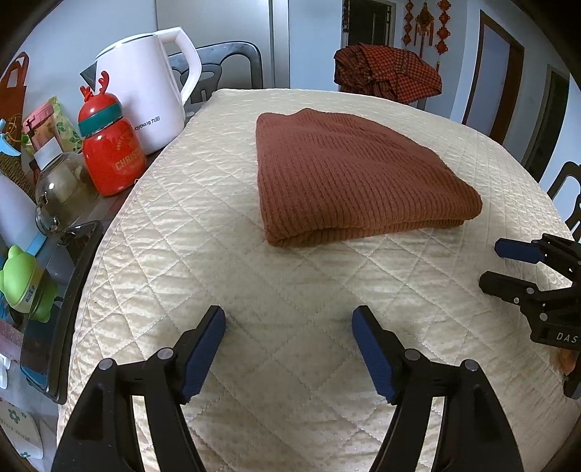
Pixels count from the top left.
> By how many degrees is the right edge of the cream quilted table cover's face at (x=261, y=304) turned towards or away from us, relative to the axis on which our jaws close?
towards by 1 deg
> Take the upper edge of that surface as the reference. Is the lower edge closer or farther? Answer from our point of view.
closer
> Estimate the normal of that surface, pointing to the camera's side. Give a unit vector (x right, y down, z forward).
x=0.00, y=-0.67, z=-0.74
